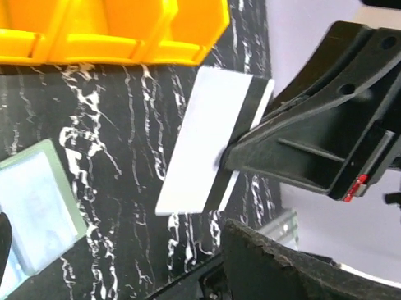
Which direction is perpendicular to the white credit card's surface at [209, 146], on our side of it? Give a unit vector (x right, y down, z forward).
(0.55, 0.39, -0.74)
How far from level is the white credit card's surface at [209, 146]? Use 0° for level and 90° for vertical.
33°
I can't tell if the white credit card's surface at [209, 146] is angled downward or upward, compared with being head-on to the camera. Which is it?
down
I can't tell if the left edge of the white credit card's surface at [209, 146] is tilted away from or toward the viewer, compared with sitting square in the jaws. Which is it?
toward
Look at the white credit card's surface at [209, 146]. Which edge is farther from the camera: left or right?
right
